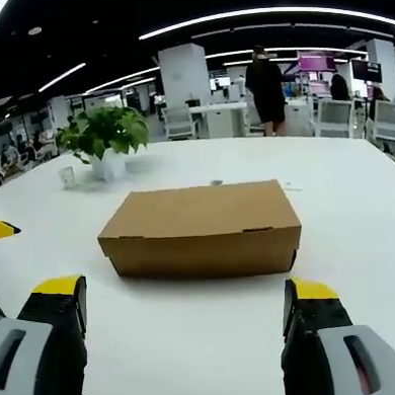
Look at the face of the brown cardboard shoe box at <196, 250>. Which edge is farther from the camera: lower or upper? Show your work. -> Normal (right, down, forward): x=-0.08, y=0.51, z=-0.86
Result: The lower edge.
